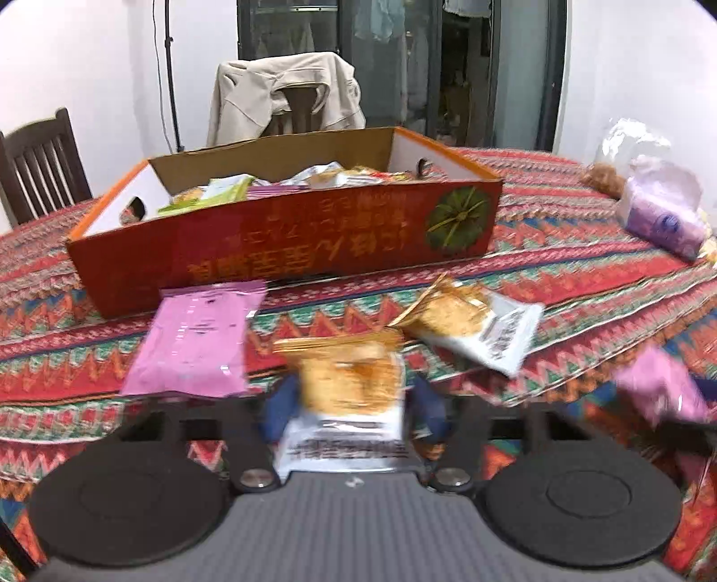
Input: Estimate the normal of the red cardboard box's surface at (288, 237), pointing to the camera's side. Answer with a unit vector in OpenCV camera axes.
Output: (0.29, 0.62, -0.73)
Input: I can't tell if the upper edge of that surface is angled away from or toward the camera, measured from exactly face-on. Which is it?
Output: toward
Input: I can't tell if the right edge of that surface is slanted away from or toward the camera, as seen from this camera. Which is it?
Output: away
